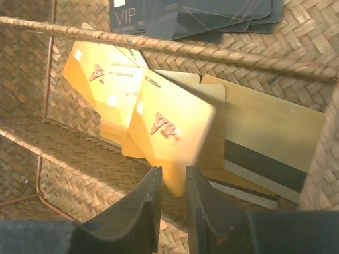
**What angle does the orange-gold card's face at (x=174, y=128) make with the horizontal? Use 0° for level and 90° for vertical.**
13 degrees

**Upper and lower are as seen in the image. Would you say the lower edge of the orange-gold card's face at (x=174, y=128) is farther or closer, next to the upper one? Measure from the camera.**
Closer

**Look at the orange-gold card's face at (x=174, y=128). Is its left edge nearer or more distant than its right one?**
More distant

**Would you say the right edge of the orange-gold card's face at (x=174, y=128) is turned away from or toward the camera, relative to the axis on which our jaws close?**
Toward

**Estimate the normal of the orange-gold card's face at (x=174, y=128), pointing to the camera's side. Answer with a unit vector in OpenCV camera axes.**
(-0.61, -0.14, -0.78)

